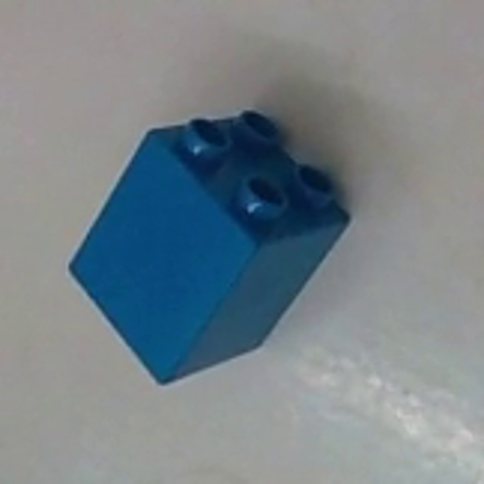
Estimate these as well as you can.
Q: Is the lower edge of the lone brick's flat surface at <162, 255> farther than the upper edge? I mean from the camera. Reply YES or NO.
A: YES
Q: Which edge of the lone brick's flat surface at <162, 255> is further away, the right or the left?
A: Left.
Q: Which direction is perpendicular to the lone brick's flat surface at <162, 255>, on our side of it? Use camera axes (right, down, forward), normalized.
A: x=-0.60, y=0.16, z=-0.79
